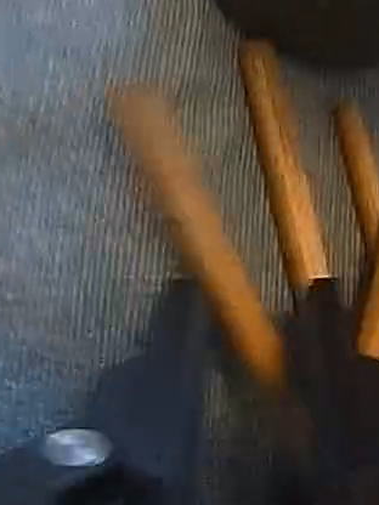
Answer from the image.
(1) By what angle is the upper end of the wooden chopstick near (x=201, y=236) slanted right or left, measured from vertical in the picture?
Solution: 27° left.
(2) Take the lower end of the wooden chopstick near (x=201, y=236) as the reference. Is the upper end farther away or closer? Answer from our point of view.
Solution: Farther away.
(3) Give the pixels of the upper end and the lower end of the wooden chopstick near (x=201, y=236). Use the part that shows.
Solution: (x=125, y=82) and (x=279, y=387)
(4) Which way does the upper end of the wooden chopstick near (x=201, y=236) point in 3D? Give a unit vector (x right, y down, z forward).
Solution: (-0.44, -0.89, 0.12)
